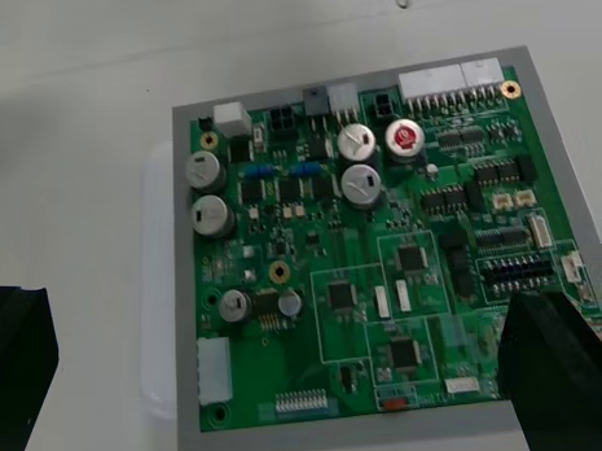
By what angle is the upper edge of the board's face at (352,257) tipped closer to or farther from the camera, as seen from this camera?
Farther from the camera by 3 degrees
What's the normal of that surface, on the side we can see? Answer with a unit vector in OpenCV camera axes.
(-0.14, -0.12, -0.98)
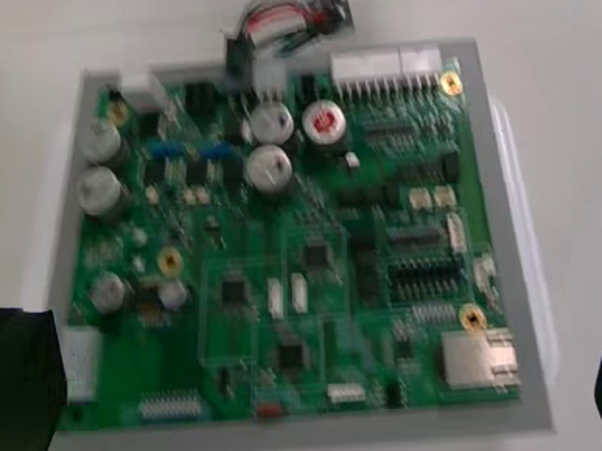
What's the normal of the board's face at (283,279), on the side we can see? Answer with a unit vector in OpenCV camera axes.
(-0.14, -0.21, -0.97)
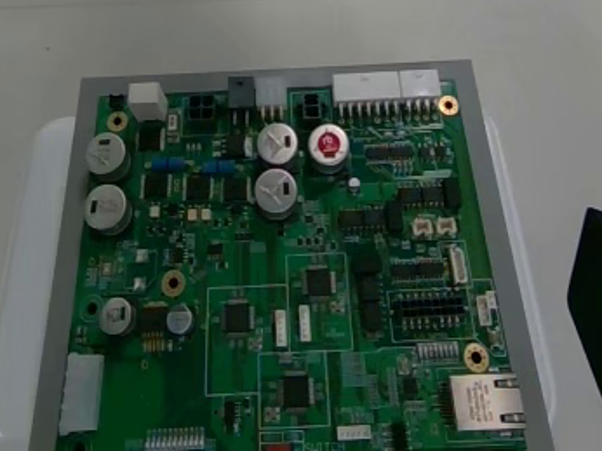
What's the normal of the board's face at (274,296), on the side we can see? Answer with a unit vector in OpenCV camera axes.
(-0.02, -0.18, -0.98)
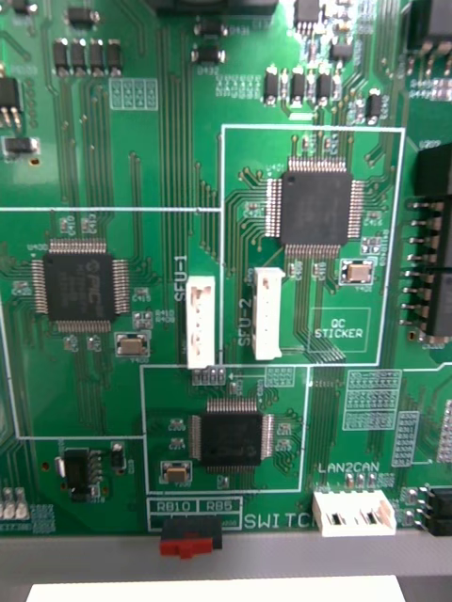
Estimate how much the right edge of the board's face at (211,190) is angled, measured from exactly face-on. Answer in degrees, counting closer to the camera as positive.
0
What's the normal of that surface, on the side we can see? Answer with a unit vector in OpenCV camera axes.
(0.05, 0.24, -0.97)
